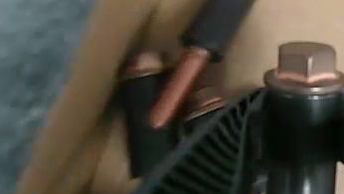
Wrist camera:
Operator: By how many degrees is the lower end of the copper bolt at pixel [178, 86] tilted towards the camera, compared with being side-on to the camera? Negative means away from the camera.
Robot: 4
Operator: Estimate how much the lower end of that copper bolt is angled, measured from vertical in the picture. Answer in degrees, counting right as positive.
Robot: -29
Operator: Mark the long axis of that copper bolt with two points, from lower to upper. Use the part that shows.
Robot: [154, 127] and [200, 47]
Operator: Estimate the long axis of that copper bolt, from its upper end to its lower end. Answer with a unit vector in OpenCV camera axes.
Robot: (-0.46, 0.89, -0.04)
